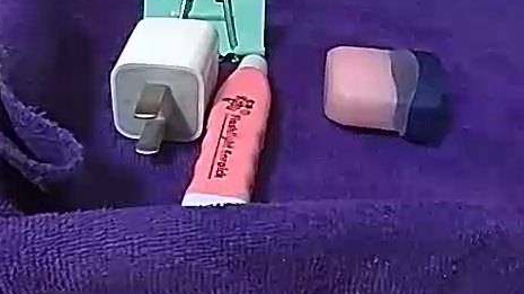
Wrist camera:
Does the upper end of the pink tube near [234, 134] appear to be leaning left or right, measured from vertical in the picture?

Right

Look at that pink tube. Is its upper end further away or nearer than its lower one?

Further away

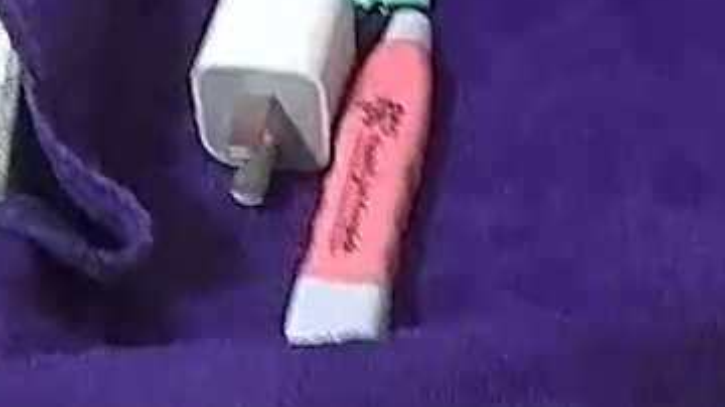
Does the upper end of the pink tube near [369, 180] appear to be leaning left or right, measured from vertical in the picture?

Right

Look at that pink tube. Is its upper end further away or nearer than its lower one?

Further away

